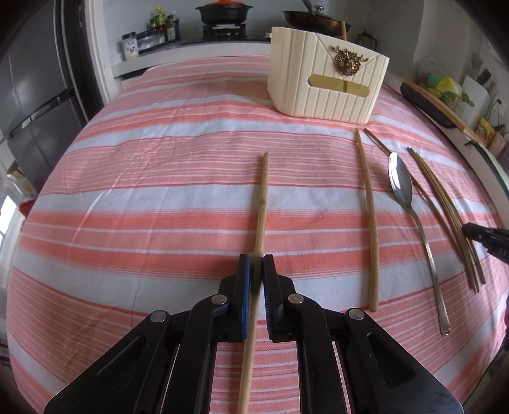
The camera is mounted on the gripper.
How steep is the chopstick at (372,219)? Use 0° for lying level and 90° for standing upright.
0 degrees

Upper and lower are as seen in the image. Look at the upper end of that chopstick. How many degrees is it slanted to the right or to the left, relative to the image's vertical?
left by 5 degrees

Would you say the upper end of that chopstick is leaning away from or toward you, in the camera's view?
away

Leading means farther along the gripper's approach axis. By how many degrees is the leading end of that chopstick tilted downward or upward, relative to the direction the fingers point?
up by 40 degrees

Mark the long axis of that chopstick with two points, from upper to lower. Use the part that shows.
(355,129) and (372,311)

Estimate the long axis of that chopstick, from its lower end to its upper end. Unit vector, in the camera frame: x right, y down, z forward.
[0.27, -0.78, 0.57]

